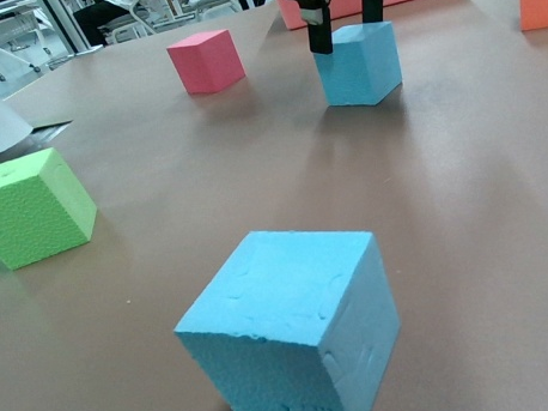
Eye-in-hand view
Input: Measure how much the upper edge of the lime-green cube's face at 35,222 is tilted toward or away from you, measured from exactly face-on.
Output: 30° toward
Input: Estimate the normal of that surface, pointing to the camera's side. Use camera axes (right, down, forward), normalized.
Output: (0.22, 0.45, -0.86)
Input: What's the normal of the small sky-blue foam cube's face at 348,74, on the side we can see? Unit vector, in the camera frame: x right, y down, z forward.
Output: (-0.58, 0.59, -0.57)
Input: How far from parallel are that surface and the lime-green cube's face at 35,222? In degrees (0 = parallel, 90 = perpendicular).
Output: 51°
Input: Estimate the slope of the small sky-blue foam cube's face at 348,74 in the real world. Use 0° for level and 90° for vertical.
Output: 88°
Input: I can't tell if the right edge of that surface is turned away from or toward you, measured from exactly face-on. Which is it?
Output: toward
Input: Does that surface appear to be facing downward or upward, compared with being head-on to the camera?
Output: down
